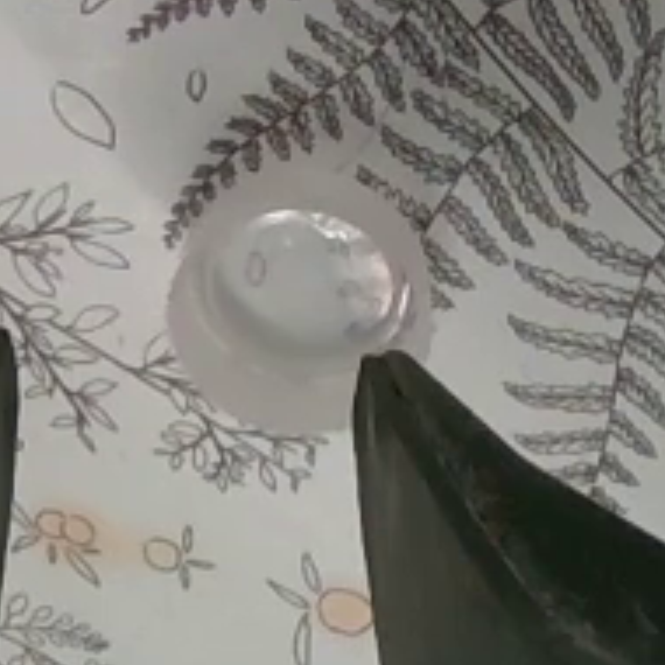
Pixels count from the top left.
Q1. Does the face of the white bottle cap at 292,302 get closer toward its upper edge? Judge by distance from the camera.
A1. Yes

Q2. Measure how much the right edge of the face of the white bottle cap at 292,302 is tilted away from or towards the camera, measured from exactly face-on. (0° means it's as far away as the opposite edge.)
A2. 6 degrees towards the camera

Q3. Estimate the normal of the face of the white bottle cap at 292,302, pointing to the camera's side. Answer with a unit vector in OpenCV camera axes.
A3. x=-0.07, y=0.49, z=-0.87

